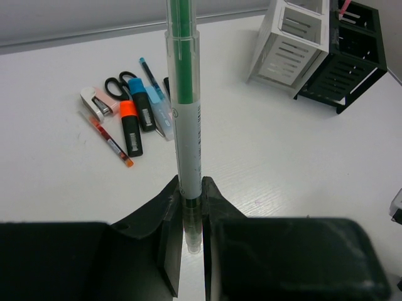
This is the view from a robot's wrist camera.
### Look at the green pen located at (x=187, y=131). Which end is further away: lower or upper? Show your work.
Ends: upper (x=180, y=0); lower (x=194, y=253)
Axis, lower to upper (right, down, forward): x=-0.01, y=-0.78, z=-0.62
Result: lower

